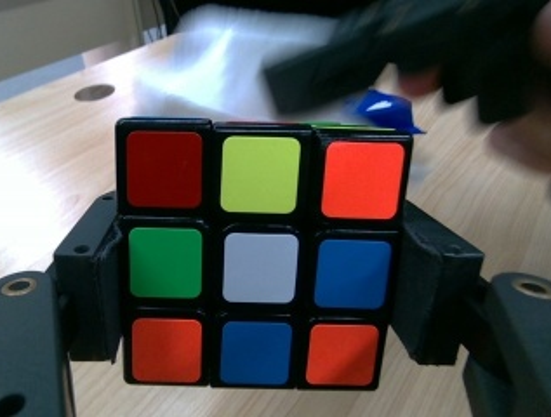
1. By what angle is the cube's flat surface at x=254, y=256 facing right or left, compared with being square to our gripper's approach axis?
2 degrees left
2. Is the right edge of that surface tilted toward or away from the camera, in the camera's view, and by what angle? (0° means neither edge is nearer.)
5 degrees away
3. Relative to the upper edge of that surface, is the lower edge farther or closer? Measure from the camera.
farther
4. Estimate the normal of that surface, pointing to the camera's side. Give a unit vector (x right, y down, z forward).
x=0.14, y=0.16, z=-0.98
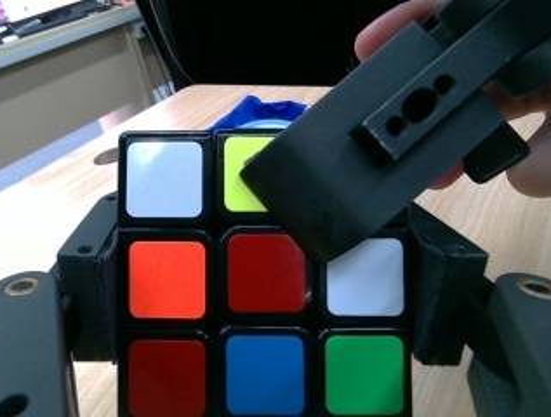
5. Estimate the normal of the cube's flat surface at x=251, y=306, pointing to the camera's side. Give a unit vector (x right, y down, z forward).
x=0.11, y=-0.02, z=-0.99
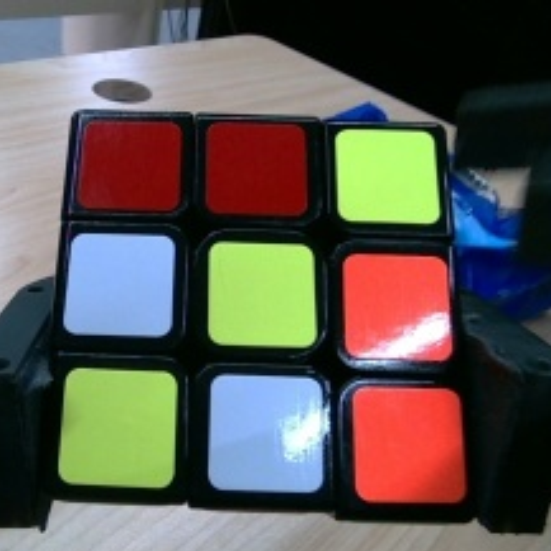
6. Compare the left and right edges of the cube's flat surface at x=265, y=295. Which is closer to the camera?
left
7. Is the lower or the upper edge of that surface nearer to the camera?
lower
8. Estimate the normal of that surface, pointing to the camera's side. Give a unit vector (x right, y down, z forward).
x=0.20, y=-0.26, z=-0.94
